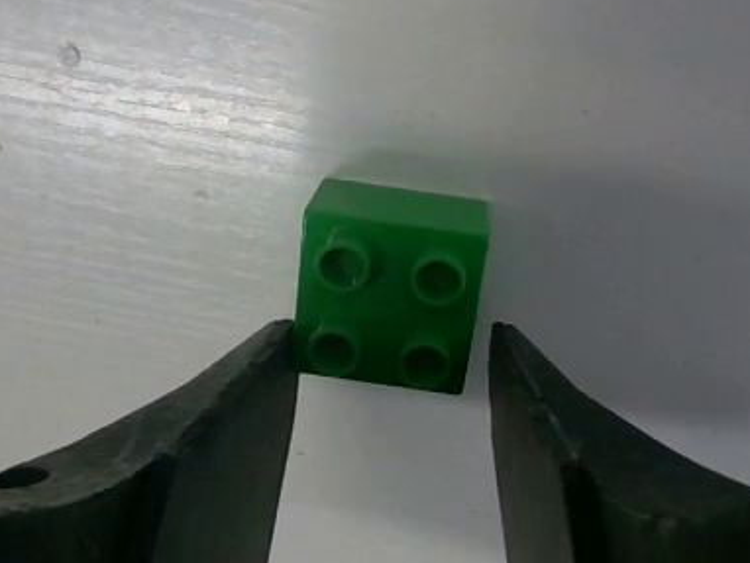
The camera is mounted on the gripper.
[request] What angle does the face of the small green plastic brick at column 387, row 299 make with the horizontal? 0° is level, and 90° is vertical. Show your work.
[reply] Normal (right, down, forward): x=-0.12, y=0.38, z=-0.92
Up: x=-0.12, y=0.46, z=-0.88
Result: 5°
